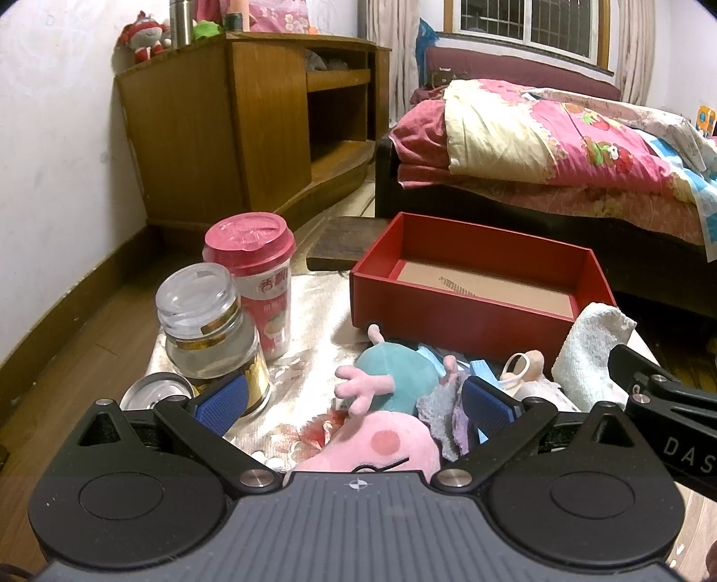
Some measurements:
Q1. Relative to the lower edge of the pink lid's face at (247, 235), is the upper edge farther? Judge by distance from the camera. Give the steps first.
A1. Normal (right, down, forward): (0.03, -0.78, -0.62)
Result: Yes.

